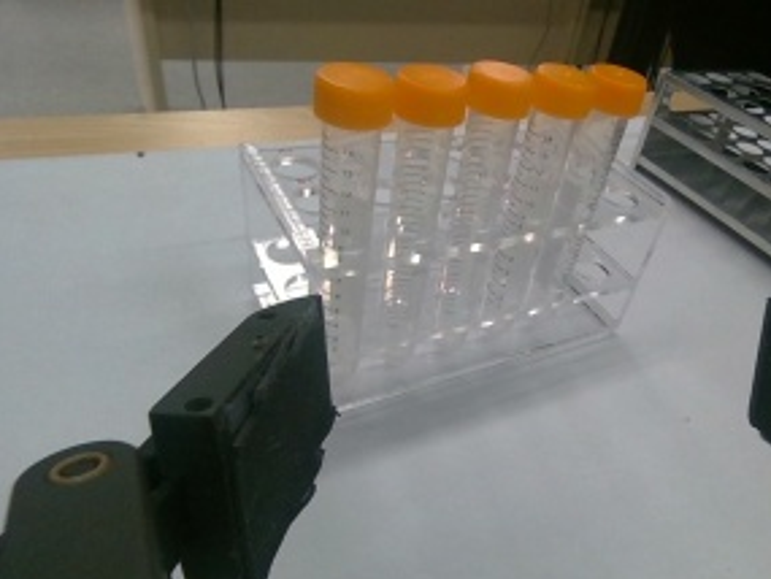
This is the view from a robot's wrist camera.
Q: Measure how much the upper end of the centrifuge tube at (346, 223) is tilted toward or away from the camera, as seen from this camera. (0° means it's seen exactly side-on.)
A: toward the camera by 33°
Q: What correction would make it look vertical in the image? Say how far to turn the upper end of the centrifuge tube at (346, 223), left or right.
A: turn it left by 3°
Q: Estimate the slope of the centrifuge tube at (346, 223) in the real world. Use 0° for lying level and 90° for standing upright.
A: 88°
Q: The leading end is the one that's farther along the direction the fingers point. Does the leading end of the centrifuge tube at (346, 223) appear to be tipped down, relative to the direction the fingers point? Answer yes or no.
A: yes
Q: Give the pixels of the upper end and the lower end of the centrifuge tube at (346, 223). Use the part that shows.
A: (353, 63) and (340, 372)
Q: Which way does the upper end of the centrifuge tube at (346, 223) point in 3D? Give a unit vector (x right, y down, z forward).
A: x=0.08, y=-0.80, z=-0.59
